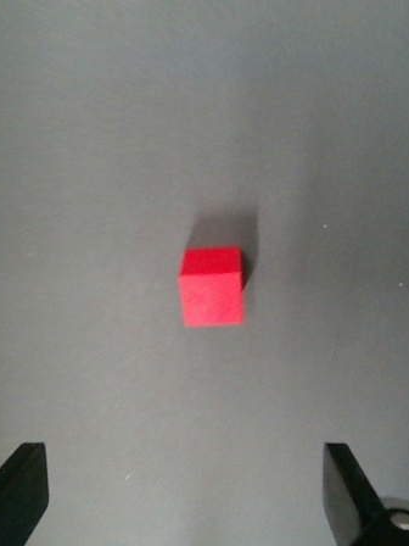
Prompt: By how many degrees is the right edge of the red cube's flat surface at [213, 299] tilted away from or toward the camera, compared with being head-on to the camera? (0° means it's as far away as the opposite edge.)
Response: Toward the camera by 4°.

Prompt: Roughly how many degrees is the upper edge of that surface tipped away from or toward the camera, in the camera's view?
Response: Toward the camera by 29°.

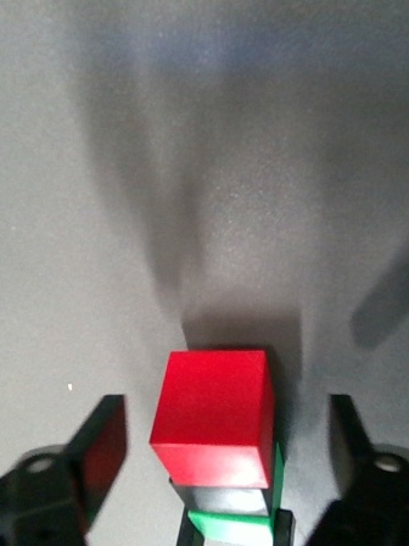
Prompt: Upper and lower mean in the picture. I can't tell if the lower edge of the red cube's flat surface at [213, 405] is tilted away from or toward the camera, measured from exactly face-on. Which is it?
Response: Toward the camera.

